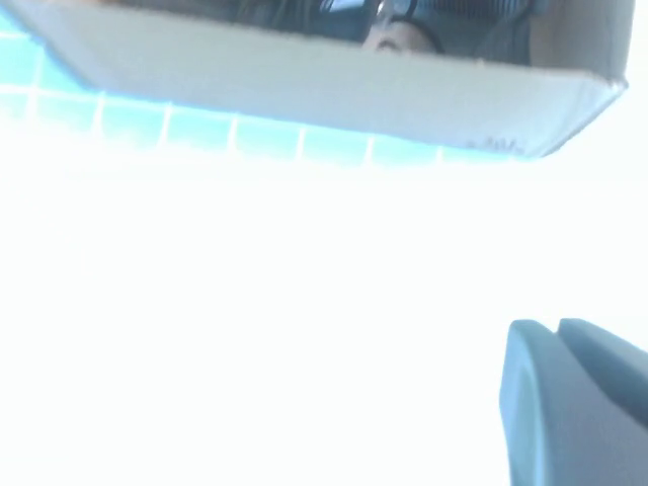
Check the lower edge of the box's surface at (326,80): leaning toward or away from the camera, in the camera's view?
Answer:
Away from the camera.
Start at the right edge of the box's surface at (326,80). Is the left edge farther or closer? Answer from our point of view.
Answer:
Farther.
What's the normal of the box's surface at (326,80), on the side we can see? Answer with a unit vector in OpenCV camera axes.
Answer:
[-0.14, 0.98, -0.14]
